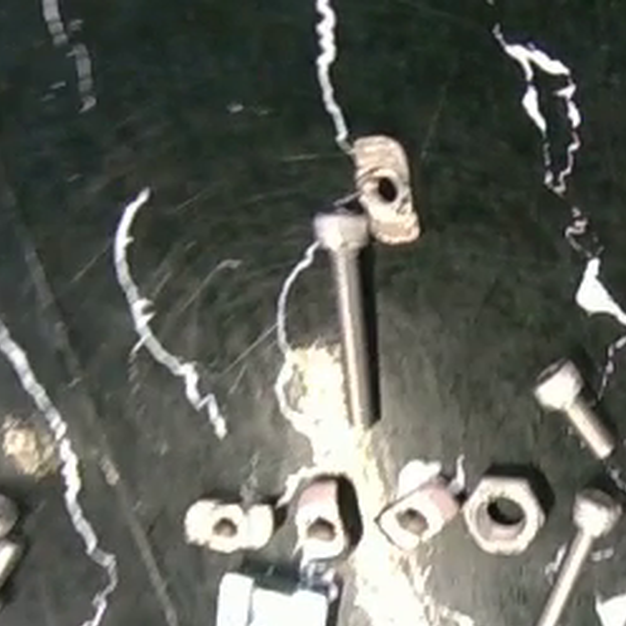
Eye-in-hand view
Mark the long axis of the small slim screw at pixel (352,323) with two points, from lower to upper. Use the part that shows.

(363,428) and (341,213)

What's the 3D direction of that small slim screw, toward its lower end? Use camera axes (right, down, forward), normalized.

x=0.07, y=0.98, z=0.16

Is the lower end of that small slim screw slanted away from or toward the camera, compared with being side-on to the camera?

away

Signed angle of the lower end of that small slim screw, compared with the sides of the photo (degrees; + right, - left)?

6

